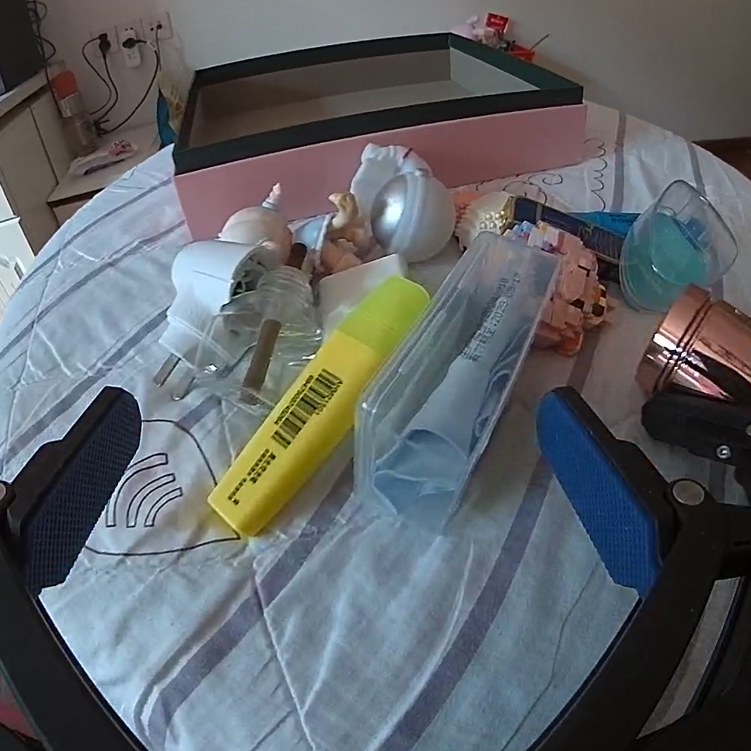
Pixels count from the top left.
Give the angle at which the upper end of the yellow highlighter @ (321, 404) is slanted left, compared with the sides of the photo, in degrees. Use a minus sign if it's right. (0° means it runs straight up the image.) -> -36
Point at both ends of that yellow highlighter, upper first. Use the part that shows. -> (408, 278) and (229, 526)
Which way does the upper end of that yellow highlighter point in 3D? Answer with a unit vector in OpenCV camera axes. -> x=0.55, y=-0.82, z=0.16
